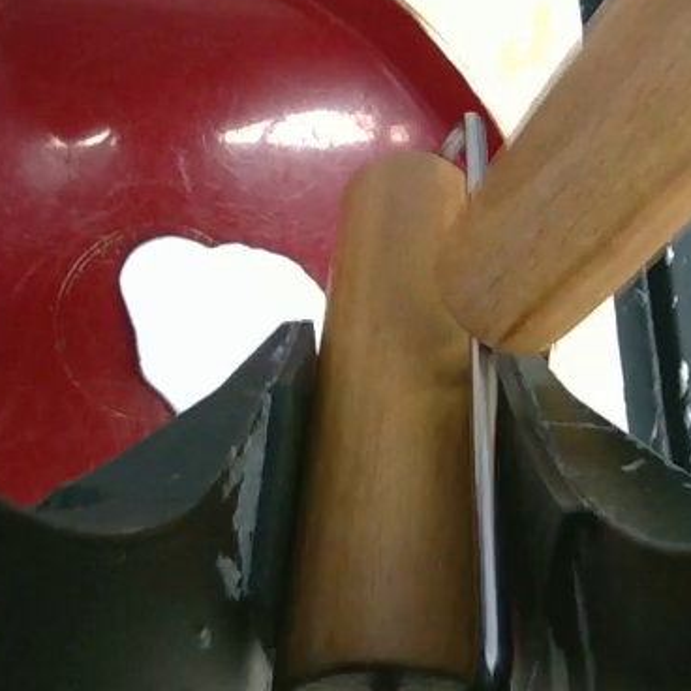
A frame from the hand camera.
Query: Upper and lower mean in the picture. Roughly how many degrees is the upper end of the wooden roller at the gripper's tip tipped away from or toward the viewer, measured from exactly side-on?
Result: 42° away
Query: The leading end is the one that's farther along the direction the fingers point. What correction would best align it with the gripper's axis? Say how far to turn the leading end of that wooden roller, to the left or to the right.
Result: 0°
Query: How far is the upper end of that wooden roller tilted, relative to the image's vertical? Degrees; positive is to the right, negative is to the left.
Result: 0
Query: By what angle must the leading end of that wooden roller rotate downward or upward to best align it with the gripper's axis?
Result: turn it 9° up
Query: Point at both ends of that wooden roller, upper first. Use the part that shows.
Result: [392, 152] and [390, 690]
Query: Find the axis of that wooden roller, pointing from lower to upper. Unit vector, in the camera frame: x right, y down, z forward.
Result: [0.04, -0.74, 0.67]
